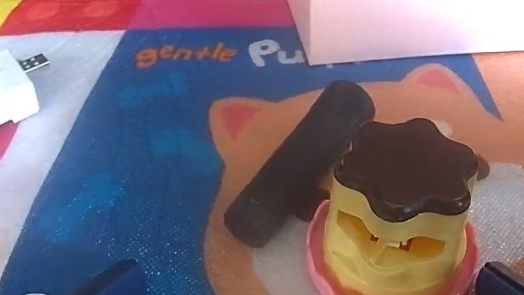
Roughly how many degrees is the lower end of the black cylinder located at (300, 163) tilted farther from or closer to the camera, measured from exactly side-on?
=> Closer to the camera by 35 deg
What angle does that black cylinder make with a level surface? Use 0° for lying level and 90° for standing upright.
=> 6 deg
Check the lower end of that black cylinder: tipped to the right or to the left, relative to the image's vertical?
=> To the left
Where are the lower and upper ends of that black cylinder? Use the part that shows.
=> (239, 240) and (360, 86)
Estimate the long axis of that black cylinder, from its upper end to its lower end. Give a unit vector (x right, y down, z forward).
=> [-0.55, 0.64, -0.53]
